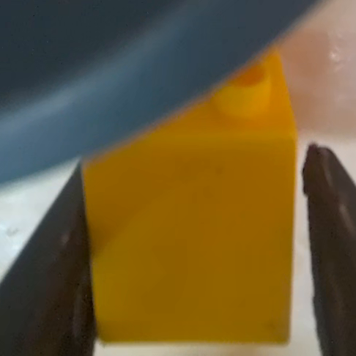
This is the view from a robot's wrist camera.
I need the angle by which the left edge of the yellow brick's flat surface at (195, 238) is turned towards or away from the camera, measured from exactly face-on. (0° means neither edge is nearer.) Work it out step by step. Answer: Normal (right, down, forward): (-0.05, 0.65, -0.76)
Result: Away by 2 degrees
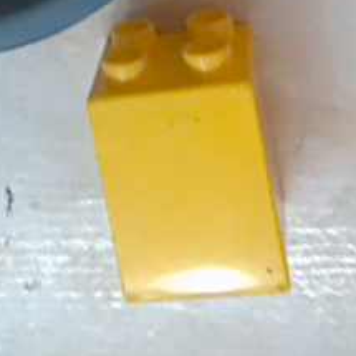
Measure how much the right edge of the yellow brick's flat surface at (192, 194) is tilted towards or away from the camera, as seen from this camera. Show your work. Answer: Normal (right, down, forward): (-0.09, 0.42, -0.90)
Result: Towards by 5 degrees
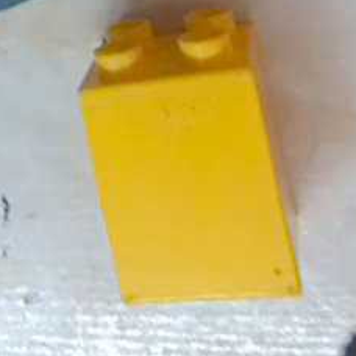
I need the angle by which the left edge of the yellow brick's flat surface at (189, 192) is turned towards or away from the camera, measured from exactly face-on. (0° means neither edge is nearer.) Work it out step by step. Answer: Normal (right, down, forward): (-0.11, 0.36, -0.93)
Result: Away by 6 degrees
